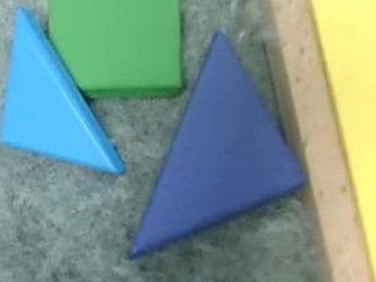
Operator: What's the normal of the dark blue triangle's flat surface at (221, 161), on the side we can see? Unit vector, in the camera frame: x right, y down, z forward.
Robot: x=0.13, y=-0.40, z=-0.91
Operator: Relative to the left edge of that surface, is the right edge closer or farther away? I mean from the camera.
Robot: Farther away
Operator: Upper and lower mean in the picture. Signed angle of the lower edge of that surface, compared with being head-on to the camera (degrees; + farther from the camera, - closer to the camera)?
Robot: -22
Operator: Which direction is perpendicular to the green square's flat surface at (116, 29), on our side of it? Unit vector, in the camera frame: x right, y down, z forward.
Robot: x=0.18, y=-0.31, z=-0.93
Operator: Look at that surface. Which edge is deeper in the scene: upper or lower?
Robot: Upper
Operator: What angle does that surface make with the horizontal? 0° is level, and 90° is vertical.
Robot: 6°
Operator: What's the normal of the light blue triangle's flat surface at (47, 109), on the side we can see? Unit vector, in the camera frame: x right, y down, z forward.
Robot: x=-0.09, y=0.02, z=-1.00
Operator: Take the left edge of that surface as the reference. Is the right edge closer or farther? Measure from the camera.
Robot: Closer
